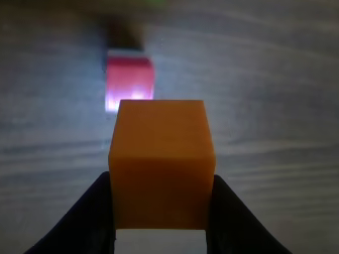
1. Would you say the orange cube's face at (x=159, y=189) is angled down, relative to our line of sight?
Yes.
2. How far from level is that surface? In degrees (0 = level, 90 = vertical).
10°.
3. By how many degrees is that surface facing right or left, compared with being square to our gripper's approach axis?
Right by 3°.
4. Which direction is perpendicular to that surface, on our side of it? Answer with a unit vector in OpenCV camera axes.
x=0.02, y=0.49, z=-0.87
